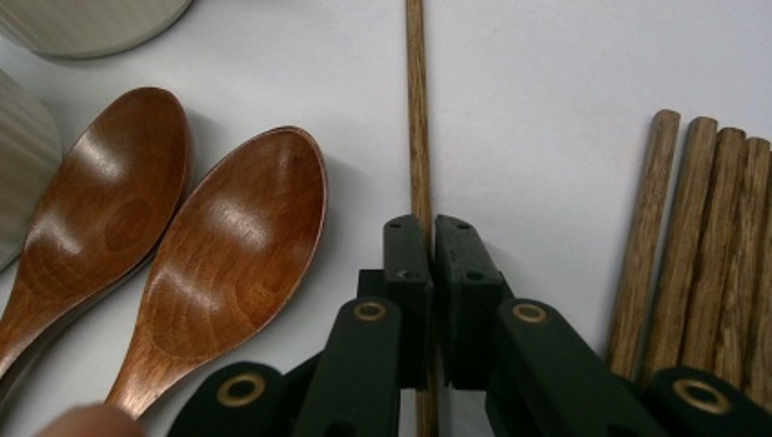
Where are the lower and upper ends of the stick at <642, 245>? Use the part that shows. <617, 374> and <666, 111>
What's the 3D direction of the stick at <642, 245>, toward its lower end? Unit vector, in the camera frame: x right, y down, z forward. (-0.39, 0.85, -0.35)
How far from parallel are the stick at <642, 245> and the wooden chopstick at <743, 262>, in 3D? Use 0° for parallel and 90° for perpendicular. 2 degrees.
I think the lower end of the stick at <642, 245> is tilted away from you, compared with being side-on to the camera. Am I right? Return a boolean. False
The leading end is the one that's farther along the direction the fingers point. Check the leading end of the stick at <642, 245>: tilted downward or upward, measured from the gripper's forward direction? Up.
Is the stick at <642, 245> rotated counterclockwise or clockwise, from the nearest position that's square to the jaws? CW.
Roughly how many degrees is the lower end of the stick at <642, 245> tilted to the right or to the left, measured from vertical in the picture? Left by 11 degrees.
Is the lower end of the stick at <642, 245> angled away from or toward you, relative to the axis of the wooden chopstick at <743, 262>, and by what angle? Away by 1 degree.
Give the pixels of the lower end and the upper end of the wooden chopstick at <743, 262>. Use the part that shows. <728, 385> and <758, 139>
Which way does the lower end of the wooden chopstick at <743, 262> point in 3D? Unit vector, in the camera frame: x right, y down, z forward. (-0.42, 0.84, -0.35)
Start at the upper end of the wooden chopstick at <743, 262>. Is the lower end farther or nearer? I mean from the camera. Nearer.
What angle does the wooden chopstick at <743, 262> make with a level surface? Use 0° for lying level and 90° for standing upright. 1 degree.
